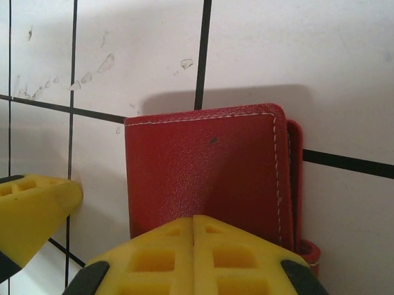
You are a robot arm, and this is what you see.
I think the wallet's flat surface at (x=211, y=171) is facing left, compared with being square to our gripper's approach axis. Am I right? yes
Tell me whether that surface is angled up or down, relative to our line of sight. down
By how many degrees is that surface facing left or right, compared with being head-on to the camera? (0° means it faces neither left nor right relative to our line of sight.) 29° left
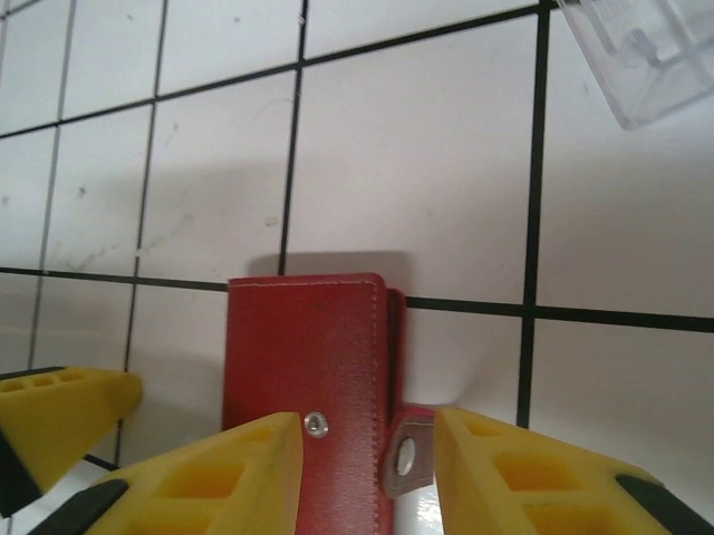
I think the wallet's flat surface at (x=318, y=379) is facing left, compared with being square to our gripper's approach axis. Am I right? yes
